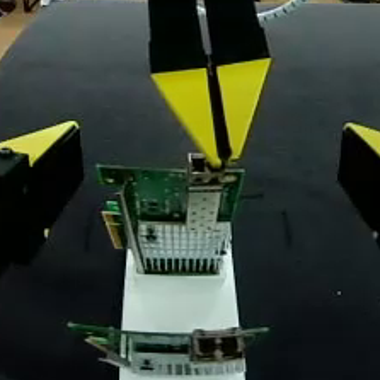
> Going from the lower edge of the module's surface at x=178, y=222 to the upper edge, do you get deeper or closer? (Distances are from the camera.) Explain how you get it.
Normal (right, down, forward): (0.00, 0.80, -0.60)
Result: closer
